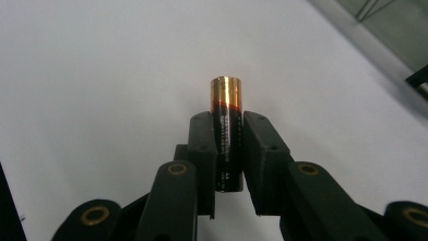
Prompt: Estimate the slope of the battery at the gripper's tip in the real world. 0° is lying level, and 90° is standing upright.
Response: 6°.

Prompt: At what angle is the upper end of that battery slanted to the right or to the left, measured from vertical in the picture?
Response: 2° left.

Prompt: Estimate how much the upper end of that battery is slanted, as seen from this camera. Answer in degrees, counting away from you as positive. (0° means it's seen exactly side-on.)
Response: 7

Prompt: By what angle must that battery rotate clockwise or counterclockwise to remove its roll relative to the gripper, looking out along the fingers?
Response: Turn it 2° CW.

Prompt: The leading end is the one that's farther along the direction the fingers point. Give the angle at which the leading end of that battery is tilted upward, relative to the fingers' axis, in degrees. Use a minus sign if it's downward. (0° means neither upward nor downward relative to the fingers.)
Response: 62

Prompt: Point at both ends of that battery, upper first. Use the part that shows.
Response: <225, 76> and <230, 191>

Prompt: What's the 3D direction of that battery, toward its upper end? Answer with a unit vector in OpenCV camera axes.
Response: (-0.03, -0.98, 0.17)

